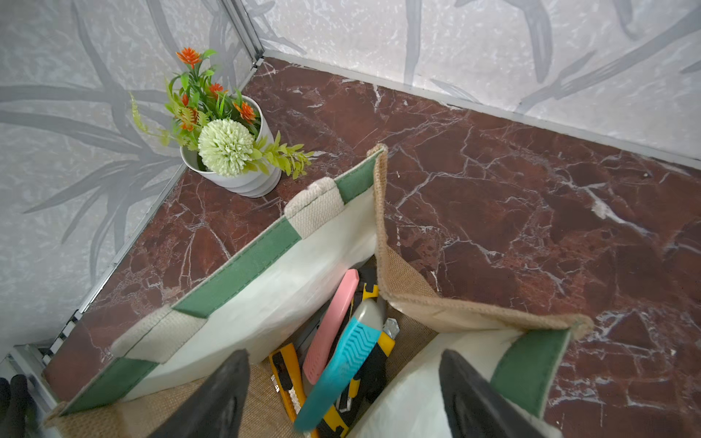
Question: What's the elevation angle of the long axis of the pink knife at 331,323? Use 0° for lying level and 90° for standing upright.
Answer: 16 degrees.

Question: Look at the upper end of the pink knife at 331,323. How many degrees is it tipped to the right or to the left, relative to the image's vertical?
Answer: To the right by 24 degrees.

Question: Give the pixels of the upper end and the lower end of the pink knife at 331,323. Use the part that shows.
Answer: 355,269 and 303,387

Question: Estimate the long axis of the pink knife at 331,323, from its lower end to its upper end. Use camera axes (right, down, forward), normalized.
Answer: (0.42, -0.91, -0.02)

